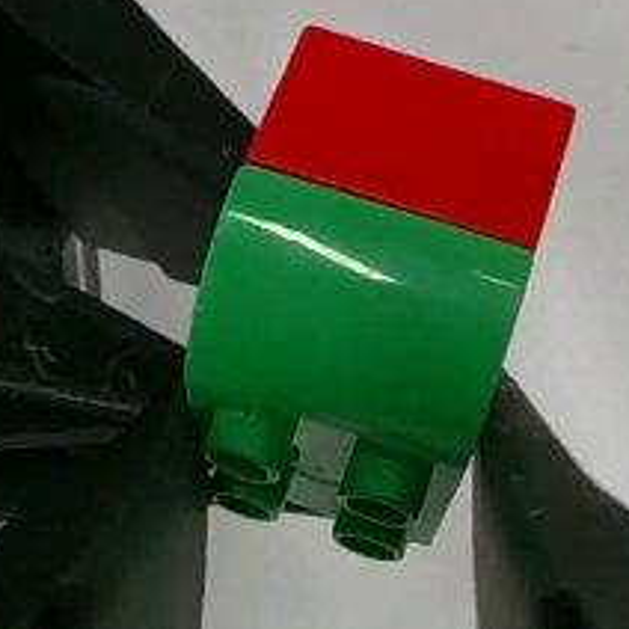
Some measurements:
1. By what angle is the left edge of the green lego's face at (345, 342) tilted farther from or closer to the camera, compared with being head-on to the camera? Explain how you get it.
Normal (right, down, forward): [-0.20, 0.32, -0.93]
Result: 11 degrees farther from the camera
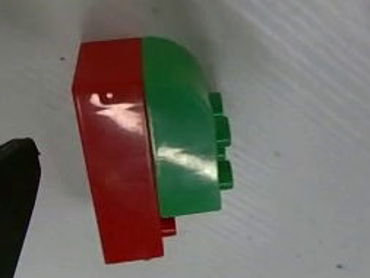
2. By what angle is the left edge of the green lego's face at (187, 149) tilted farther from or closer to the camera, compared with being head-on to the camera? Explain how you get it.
Normal (right, down, forward): [0.11, 0.51, -0.85]
Result: 7 degrees closer to the camera
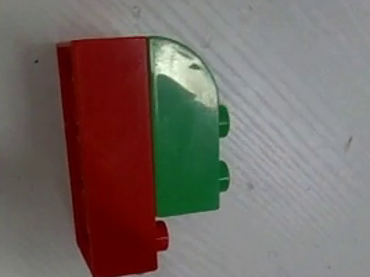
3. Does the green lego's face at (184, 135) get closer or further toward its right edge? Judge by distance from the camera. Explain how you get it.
Normal (right, down, forward): [0.36, 0.12, -0.93]
Result: Further
